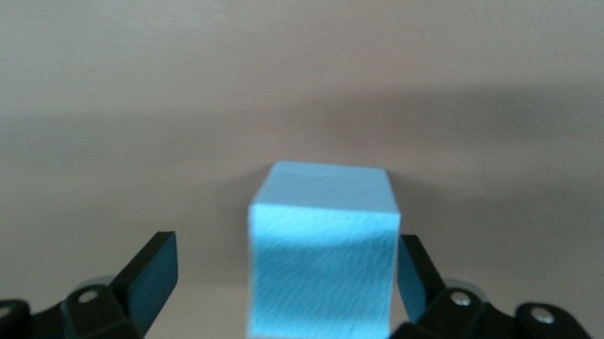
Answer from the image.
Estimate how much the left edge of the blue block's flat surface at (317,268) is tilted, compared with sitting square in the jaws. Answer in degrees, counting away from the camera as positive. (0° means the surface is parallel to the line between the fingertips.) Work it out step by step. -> Normal (right, down, forward): [-0.10, 0.27, -0.96]
Line between the fingertips: [1.00, -0.01, -0.03]
Result: 4
